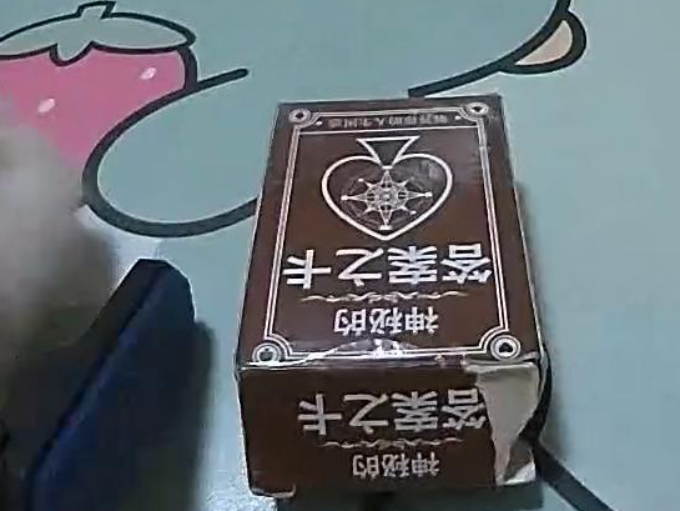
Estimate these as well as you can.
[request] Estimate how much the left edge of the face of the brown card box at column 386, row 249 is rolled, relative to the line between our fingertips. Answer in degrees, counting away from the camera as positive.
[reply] 0
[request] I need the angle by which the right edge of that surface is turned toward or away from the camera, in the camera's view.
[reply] 5° toward
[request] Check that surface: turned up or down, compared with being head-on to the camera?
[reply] up
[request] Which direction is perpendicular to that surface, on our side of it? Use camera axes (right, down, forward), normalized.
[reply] x=-0.11, y=-0.64, z=-0.76
